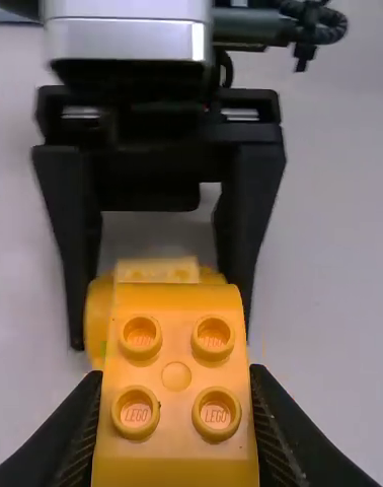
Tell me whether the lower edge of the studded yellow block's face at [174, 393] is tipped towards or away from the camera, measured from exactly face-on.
towards

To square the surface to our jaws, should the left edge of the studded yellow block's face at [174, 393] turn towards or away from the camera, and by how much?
0 degrees

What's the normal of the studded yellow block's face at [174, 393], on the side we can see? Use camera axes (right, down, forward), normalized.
[0.02, -0.63, -0.78]

